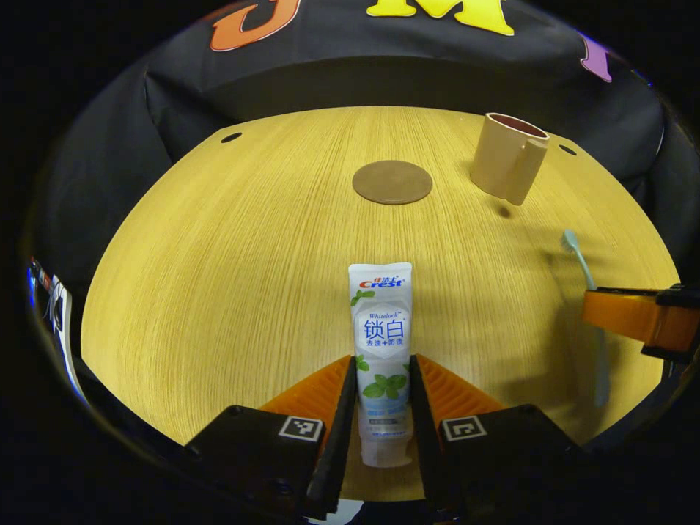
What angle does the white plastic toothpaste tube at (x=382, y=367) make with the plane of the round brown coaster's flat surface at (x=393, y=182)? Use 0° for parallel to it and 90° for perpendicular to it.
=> 25 degrees
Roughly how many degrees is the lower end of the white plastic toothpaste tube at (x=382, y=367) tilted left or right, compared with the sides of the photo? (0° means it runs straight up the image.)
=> 0 degrees
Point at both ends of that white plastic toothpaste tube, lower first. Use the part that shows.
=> (x=384, y=468) and (x=382, y=263)
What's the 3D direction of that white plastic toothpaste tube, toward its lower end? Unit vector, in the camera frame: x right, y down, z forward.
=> [-0.02, 0.99, -0.11]
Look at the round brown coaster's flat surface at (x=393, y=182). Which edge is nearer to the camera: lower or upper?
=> lower
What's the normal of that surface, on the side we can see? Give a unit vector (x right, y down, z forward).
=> [-0.12, -0.52, -0.85]
